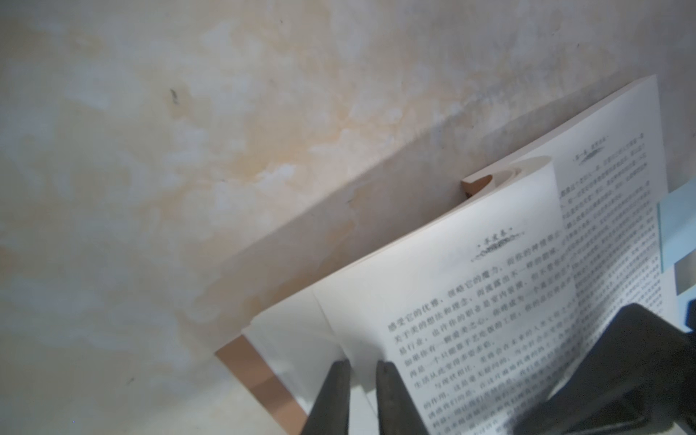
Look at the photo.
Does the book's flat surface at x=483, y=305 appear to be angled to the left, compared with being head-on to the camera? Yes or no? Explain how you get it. Normal (right, down, forward): [0.18, 0.11, -0.98]
Result: No.
